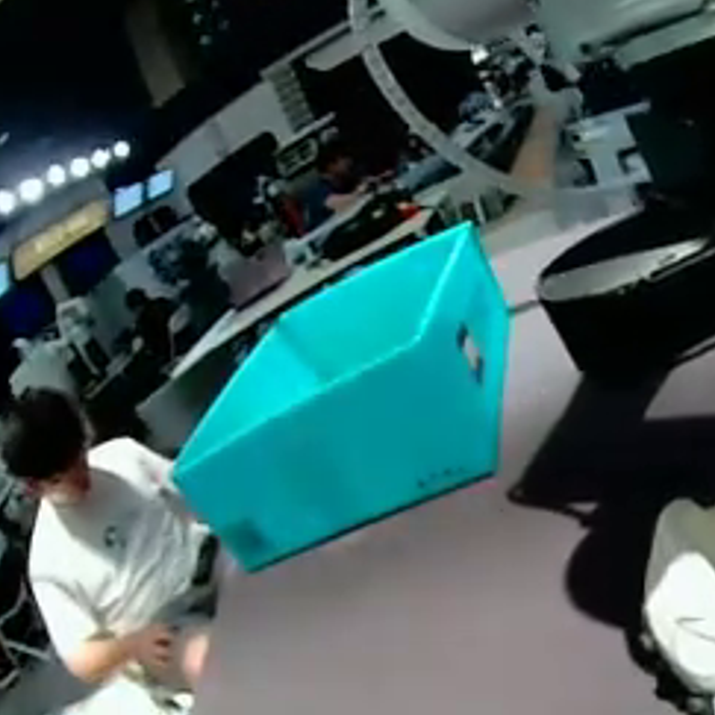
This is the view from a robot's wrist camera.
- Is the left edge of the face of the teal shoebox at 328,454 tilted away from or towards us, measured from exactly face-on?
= away
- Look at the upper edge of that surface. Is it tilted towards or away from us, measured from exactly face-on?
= towards
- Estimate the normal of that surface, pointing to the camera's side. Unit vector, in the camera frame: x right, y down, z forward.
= (-0.22, 0.45, -0.87)
